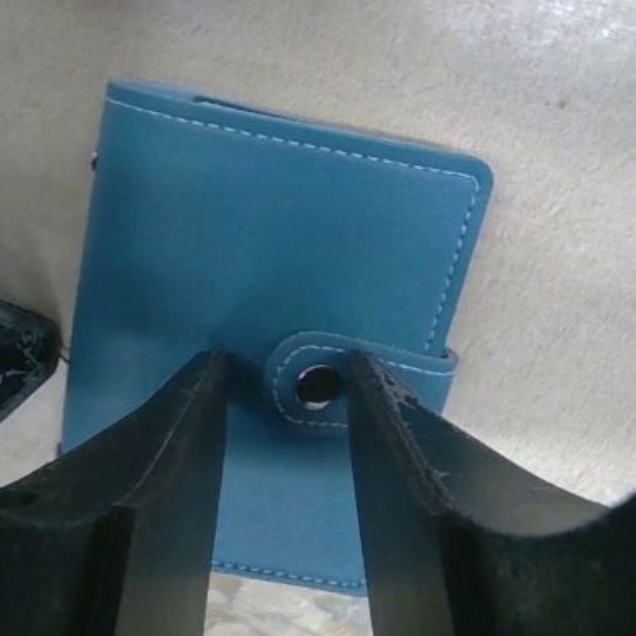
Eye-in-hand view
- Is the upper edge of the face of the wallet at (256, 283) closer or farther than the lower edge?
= Closer.
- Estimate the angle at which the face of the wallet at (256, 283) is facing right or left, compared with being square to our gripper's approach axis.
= 0 degrees.
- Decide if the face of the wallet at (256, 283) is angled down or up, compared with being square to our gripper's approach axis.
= Up.
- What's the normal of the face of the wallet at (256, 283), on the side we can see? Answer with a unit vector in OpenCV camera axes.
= [0.04, 0.37, -0.93]
